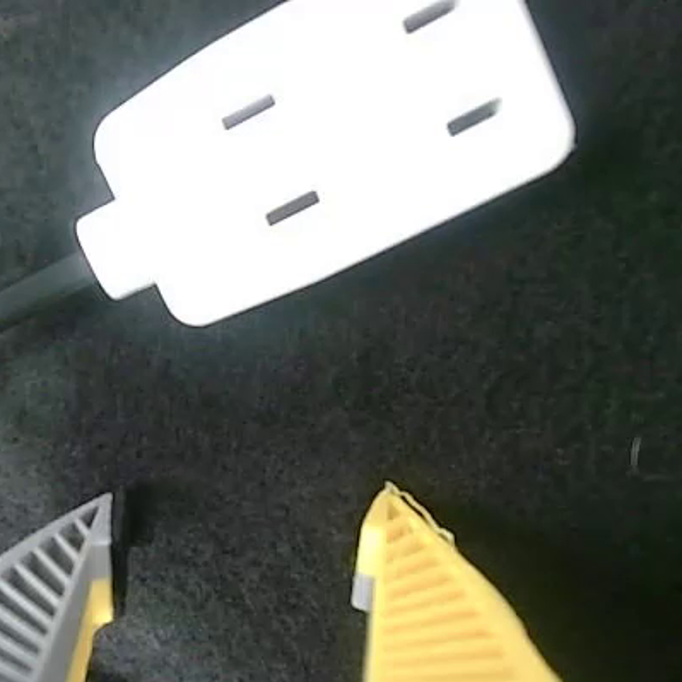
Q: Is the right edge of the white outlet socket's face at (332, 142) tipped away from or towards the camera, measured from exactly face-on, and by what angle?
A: Away from the camera by 4 degrees.
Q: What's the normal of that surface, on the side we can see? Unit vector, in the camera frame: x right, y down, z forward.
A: [0.08, 0.18, -0.98]
